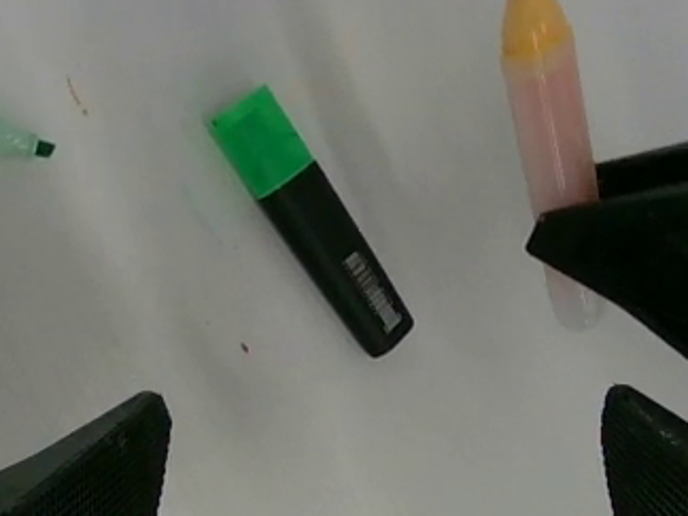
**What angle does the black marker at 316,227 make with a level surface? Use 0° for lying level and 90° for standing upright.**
1°

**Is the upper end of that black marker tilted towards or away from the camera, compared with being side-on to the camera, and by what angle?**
9° towards

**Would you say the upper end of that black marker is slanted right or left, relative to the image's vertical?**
left

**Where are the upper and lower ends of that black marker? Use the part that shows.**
234,102 and 394,347

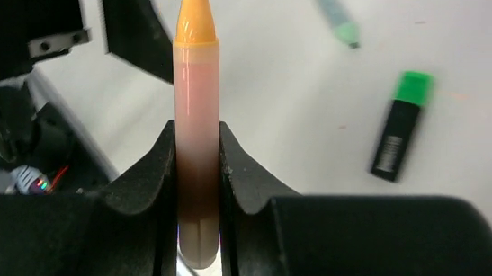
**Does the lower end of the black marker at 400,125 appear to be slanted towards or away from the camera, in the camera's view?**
towards

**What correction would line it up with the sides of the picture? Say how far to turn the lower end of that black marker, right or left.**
turn it 20° right

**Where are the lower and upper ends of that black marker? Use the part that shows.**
381,177 and 419,72

